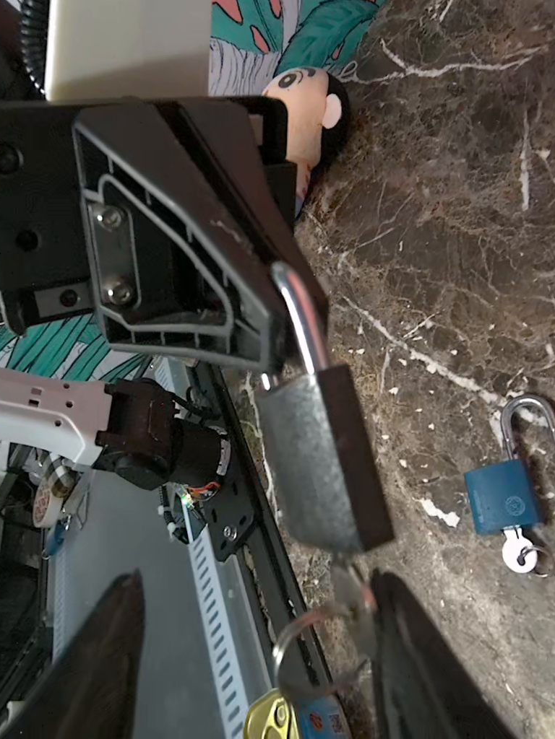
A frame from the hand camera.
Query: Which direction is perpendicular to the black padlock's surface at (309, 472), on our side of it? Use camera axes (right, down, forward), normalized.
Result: (-0.80, 0.18, -0.57)
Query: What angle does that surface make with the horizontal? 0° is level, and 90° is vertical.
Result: 28 degrees
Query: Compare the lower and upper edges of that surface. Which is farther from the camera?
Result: lower
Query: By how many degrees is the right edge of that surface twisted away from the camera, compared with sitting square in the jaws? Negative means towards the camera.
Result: -57
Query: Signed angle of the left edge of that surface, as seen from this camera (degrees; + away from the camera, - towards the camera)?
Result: 53
